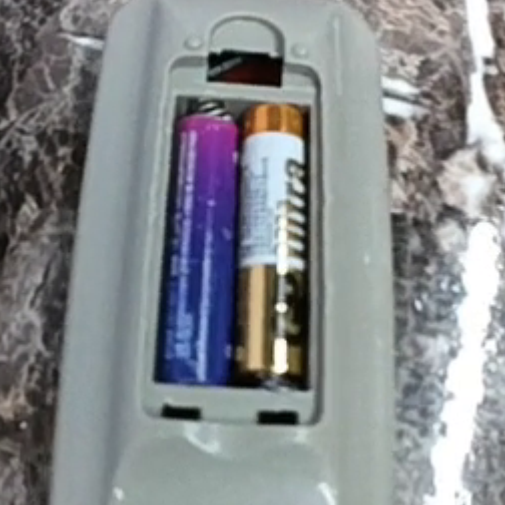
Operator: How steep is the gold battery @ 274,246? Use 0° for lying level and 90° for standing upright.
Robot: 1 degree
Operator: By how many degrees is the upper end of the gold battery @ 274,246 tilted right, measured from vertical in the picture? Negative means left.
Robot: 1
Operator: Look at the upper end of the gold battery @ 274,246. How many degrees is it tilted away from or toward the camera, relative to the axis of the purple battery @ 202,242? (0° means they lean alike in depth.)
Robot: Away from the camera by 1 degree
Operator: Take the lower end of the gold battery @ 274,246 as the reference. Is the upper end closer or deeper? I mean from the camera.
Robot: Deeper
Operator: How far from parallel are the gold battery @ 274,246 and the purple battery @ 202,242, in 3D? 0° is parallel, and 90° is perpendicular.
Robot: 2 degrees
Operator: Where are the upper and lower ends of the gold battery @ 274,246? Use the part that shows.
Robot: 275,105 and 272,387
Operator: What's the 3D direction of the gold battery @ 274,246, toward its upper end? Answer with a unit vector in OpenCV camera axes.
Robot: (0.02, -0.93, 0.37)
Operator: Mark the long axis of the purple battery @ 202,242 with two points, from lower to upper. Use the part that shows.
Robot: 198,384 and 207,100
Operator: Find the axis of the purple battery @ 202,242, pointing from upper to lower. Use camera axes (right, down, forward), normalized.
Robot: (0.00, 0.94, -0.35)
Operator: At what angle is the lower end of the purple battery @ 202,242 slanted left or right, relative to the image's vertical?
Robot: Left by 2 degrees
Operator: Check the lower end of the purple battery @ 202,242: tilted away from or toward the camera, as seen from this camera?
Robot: Toward the camera
